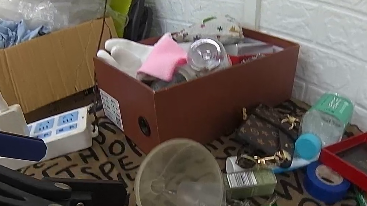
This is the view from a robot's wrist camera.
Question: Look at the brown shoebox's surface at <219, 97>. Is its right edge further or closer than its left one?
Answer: Further

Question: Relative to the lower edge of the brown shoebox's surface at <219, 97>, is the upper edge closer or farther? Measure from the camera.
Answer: Closer

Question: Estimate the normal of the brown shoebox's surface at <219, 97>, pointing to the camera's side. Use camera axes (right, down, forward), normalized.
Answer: x=0.61, y=0.39, z=-0.69

